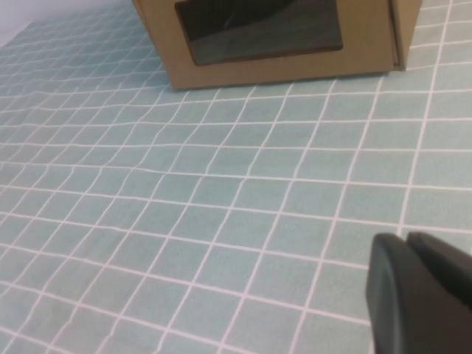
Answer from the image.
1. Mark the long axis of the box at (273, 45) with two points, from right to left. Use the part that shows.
(417, 37) and (138, 51)
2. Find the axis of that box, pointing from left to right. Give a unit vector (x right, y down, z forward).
x=0.88, y=0.10, z=-0.46
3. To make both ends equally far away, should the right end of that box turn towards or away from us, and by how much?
Turn it away from us by 25 degrees.
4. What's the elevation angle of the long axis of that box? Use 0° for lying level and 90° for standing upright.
4 degrees.
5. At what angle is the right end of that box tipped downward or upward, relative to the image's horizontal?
Upward by 3 degrees.
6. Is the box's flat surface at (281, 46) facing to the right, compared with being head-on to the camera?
Nope.
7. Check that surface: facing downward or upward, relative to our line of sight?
Downward.
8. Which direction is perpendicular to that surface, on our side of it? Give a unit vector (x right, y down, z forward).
x=-0.40, y=0.68, z=-0.62
